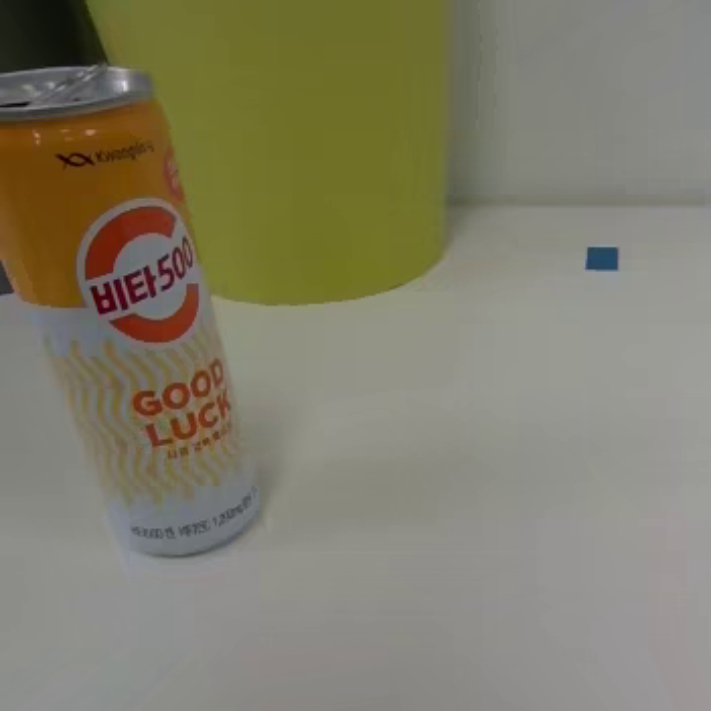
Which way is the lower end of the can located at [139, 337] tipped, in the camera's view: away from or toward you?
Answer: Away.
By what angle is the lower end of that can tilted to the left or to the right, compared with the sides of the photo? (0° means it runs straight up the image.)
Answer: Right by 16°.
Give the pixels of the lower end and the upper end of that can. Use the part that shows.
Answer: [200, 551] and [60, 66]
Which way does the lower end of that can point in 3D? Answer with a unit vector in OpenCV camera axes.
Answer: [0.07, 0.91, 0.41]
